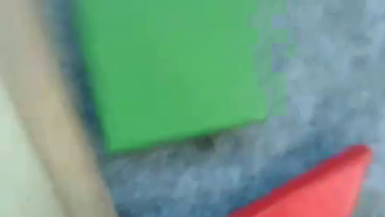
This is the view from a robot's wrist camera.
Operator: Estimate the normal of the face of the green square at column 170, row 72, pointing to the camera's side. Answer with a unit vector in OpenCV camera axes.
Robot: x=0.02, y=0.07, z=-1.00
